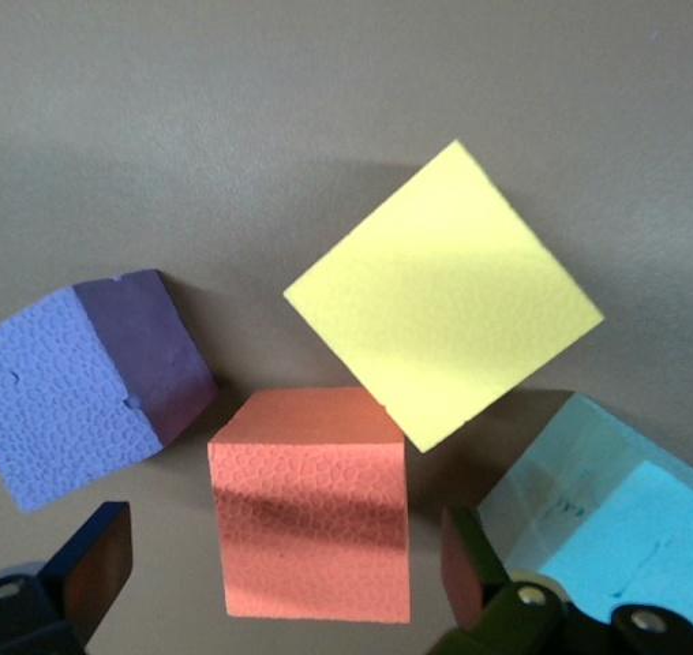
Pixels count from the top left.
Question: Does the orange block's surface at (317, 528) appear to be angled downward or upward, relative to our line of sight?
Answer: downward

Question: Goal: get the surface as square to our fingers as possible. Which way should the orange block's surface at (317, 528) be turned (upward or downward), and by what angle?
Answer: turn it upward by 5°

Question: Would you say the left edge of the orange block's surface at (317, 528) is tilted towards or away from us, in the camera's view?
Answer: away from us

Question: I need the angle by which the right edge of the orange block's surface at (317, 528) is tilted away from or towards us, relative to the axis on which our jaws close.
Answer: towards us by 8°

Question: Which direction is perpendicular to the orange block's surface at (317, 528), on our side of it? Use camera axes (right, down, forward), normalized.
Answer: x=-0.10, y=0.17, z=-0.98

